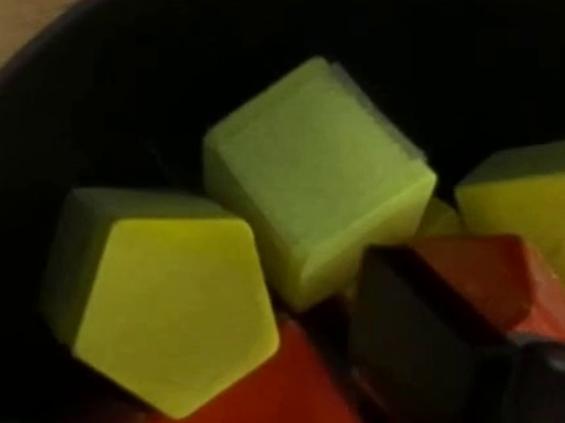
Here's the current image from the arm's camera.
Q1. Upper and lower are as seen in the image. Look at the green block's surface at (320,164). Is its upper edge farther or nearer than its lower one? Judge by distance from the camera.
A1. farther

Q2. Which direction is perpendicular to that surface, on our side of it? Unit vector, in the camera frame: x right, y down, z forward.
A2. [0.07, -0.27, -0.96]

